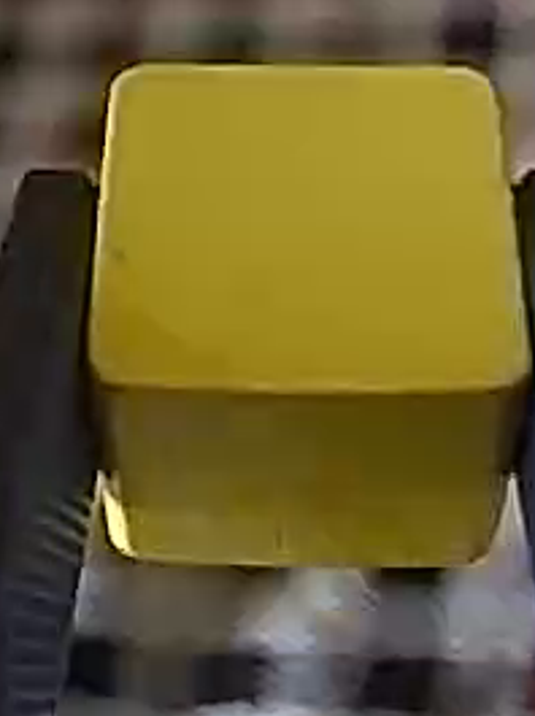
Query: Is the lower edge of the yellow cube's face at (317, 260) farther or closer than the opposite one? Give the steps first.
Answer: Normal (right, down, forward): x=-0.04, y=-0.48, z=-0.88
Result: Closer
